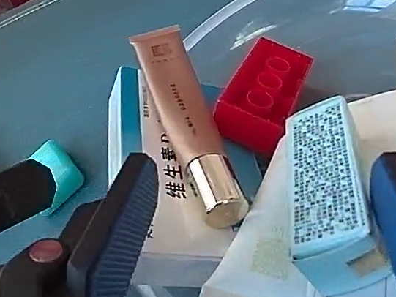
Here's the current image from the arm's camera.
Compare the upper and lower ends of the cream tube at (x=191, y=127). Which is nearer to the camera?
Lower.
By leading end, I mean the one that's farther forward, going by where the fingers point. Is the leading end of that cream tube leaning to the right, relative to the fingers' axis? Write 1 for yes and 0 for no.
0
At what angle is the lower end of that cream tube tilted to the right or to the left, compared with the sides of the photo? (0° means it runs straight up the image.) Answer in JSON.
{"direction": "right", "degrees": 22}
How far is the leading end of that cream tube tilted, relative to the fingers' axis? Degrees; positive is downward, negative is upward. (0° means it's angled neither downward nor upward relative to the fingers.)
-20
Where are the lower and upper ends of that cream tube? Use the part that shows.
(x=233, y=225) and (x=152, y=28)
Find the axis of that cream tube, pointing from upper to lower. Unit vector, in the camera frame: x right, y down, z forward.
(0.28, 0.69, -0.66)
